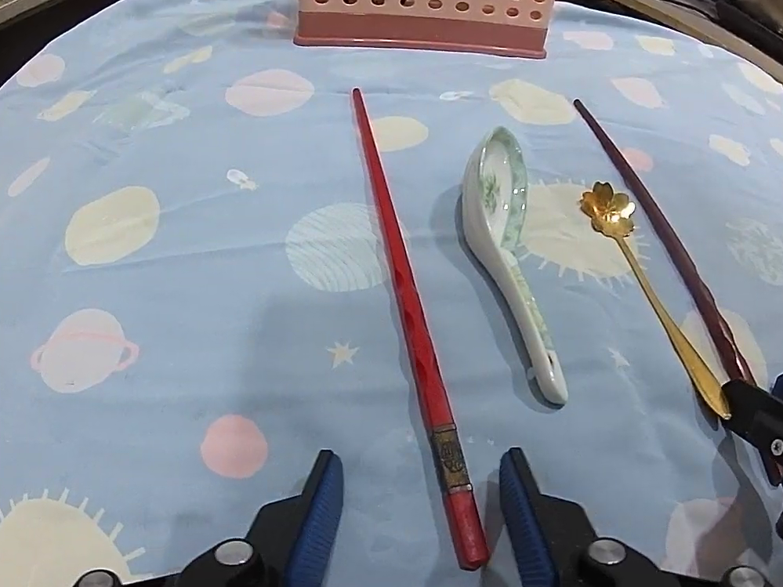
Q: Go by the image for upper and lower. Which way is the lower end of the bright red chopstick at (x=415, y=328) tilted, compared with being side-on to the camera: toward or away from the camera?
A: toward
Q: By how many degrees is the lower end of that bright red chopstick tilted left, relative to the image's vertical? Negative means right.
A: -14
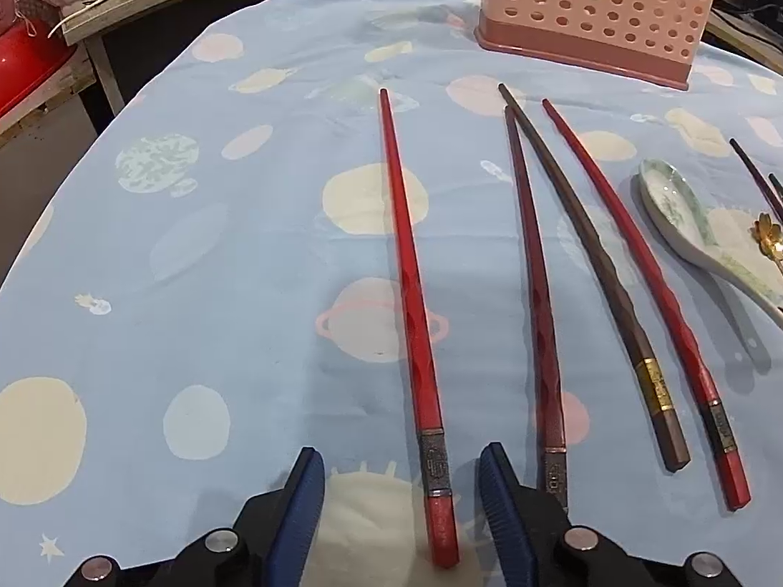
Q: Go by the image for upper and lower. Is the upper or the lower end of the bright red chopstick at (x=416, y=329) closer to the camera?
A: lower
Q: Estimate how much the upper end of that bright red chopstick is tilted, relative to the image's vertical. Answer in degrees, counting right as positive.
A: -8
